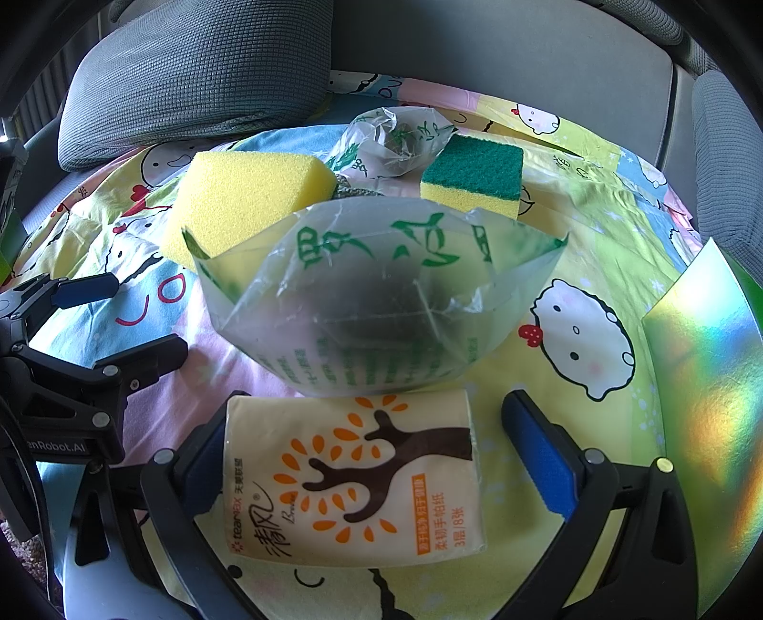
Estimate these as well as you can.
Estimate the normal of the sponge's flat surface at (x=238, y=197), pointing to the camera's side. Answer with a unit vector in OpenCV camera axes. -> [-0.28, -0.06, -0.96]
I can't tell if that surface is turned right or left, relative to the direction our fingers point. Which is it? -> left
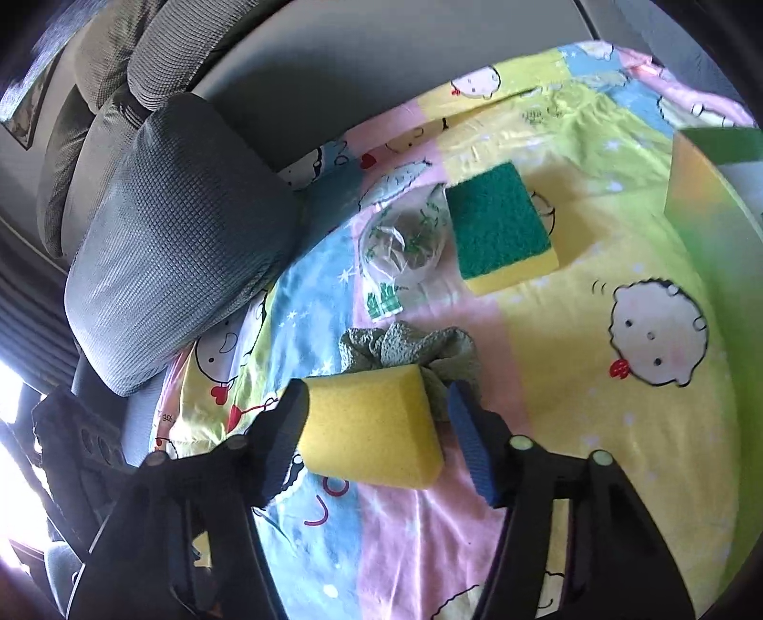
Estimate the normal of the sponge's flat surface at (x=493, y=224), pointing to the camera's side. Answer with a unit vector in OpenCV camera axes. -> [-0.62, -0.35, -0.70]
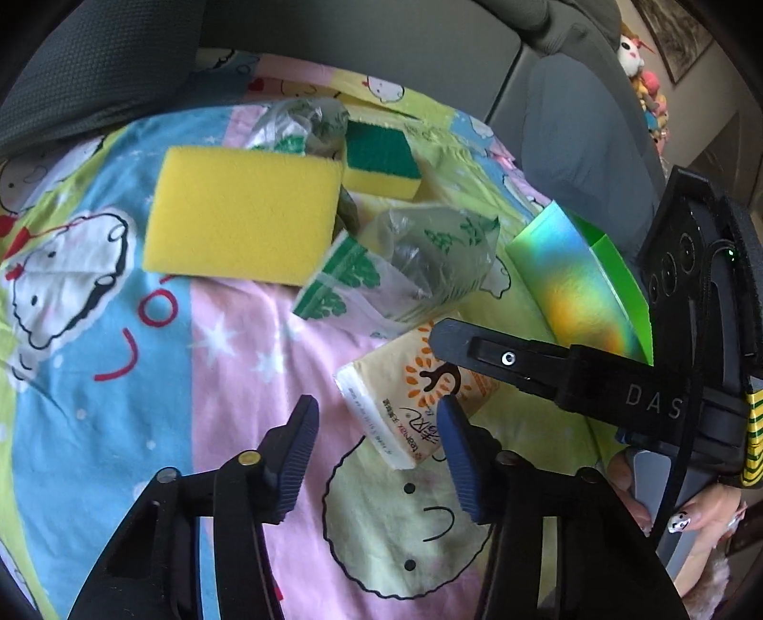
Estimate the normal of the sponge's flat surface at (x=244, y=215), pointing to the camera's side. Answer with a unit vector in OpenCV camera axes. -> [0.34, 0.11, -0.93]
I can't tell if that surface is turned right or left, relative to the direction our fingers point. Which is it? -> right
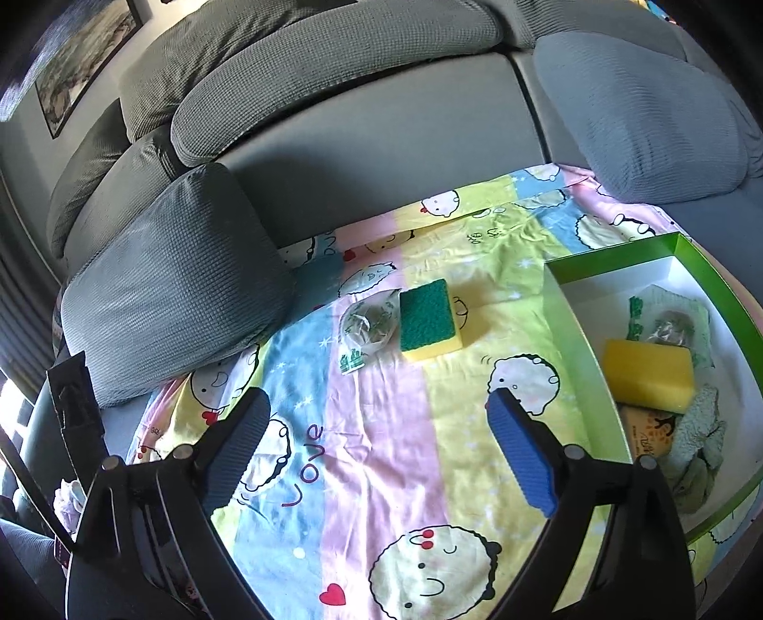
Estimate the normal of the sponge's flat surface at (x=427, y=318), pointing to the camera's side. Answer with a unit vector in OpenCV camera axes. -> [-0.48, -0.60, -0.64]
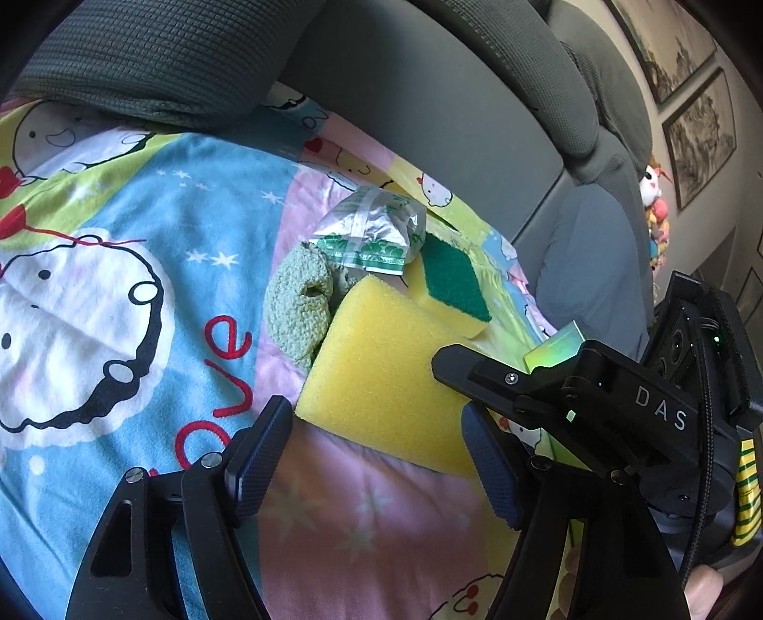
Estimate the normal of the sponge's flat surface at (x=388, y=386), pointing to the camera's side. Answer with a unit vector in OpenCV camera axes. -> [0.34, -0.14, -0.93]
